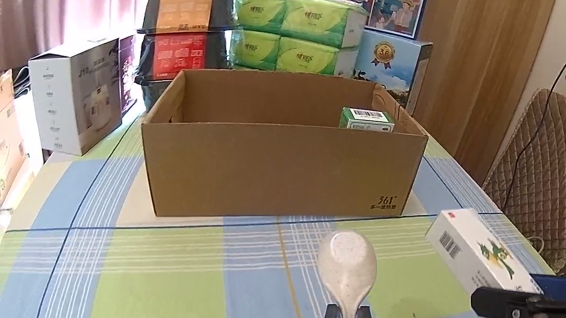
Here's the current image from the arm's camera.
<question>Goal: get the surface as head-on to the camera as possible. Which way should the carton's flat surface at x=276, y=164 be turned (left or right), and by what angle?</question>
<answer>Turn it left by 4 degrees</answer>
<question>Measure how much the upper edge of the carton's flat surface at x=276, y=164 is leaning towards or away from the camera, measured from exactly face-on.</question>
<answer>Towards the camera by 33 degrees</answer>
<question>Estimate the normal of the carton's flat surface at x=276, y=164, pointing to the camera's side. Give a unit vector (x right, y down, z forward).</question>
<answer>[0.07, 0.53, -0.84]</answer>
